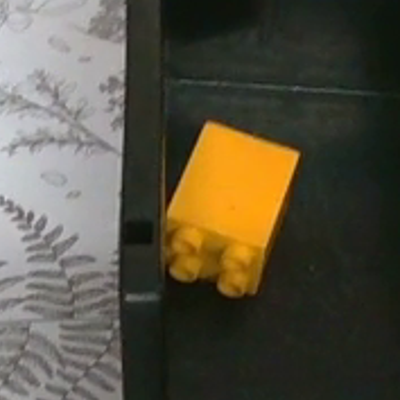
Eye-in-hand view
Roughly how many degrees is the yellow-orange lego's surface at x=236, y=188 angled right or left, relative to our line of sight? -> Right by 5 deg.
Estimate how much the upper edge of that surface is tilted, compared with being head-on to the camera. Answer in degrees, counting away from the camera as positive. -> 34
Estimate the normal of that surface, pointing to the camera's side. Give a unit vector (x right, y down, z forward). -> x=0.04, y=-0.55, z=-0.83
